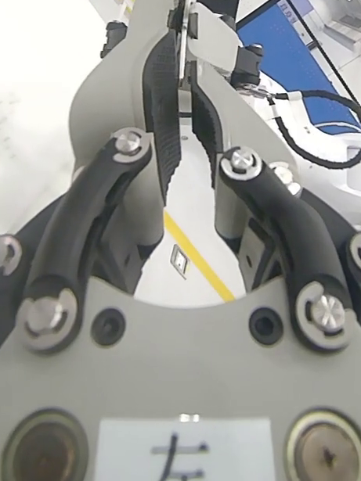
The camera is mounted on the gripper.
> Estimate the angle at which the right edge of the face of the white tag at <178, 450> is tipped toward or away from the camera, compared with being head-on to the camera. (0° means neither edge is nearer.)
4 degrees toward the camera
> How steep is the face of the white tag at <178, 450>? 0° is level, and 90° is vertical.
59 degrees
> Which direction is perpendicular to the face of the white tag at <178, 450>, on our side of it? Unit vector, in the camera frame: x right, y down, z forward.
(-0.06, -0.42, -0.91)
